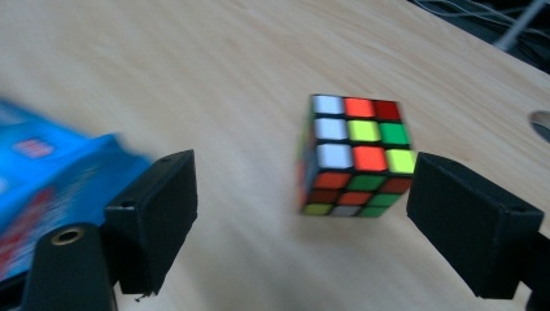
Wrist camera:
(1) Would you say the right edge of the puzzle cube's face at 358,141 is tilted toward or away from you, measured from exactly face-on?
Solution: away from me
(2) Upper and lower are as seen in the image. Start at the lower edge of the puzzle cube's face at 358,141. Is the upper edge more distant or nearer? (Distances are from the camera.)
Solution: more distant
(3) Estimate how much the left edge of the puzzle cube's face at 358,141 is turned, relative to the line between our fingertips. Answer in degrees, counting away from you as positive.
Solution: -5
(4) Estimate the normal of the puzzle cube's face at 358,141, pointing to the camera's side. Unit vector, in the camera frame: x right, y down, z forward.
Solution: [0.10, -0.55, -0.83]
